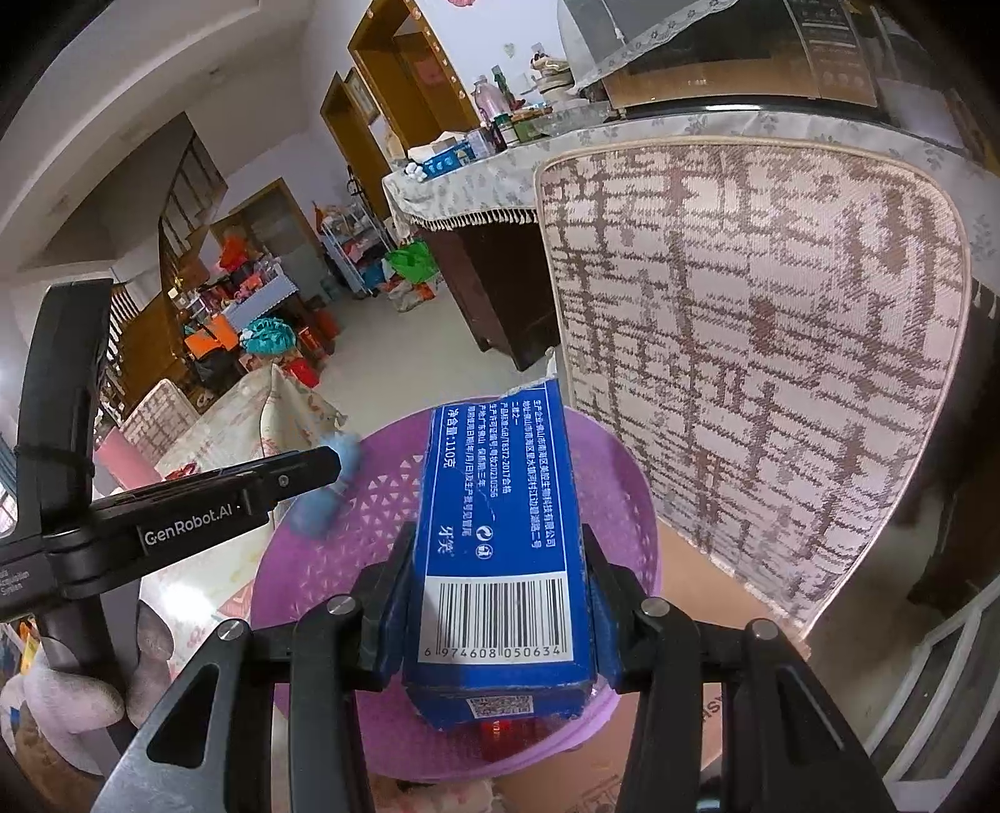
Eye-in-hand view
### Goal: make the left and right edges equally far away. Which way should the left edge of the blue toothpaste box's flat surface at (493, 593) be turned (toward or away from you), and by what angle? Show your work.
Normal (right, down, forward): x=-0.11, y=-0.72, z=-0.69
Result: Turn it toward me by 7 deg.

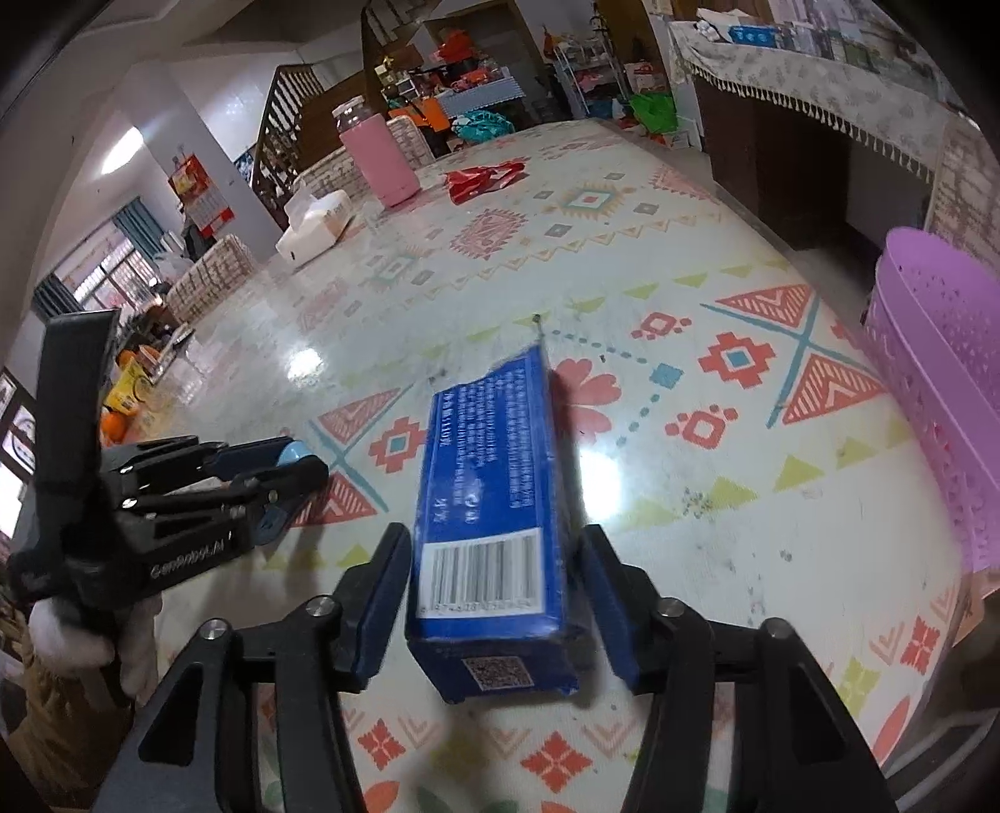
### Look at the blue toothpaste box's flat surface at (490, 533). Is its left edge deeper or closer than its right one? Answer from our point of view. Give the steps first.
Normal (right, down, forward): x=-0.31, y=-0.65, z=-0.70
Result: Deeper.

